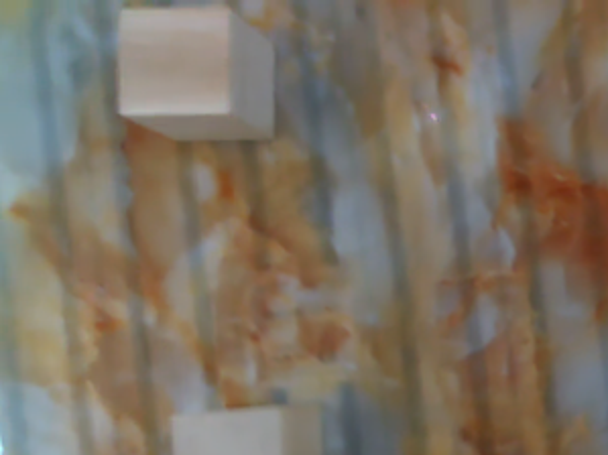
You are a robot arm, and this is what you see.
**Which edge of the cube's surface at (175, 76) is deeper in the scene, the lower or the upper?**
The upper edge.

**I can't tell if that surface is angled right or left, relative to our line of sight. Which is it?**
Left.

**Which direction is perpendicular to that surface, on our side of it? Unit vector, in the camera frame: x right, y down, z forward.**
x=-0.42, y=-0.15, z=-0.89

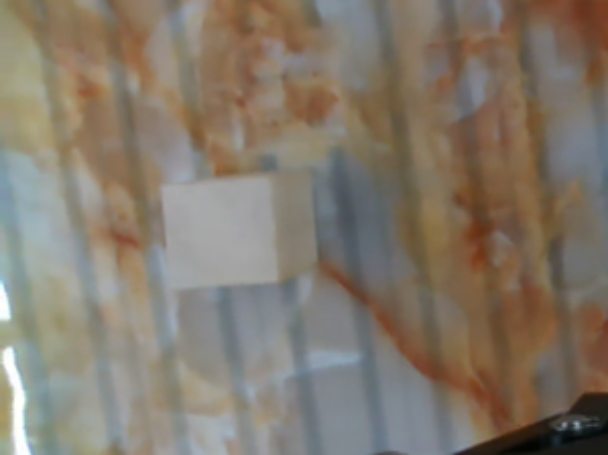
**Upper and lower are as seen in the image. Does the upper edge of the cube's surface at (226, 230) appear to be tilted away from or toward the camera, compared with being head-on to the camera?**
Toward the camera.

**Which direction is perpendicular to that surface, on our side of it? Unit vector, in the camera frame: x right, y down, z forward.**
x=-0.37, y=0.17, z=-0.91

